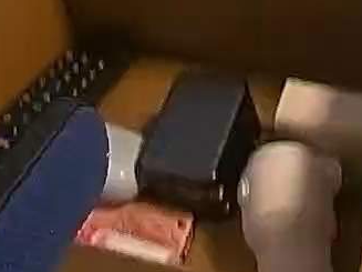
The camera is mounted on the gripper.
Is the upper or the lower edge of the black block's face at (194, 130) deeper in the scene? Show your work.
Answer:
Normal (right, down, forward): (-0.27, -0.58, -0.77)
Result: upper
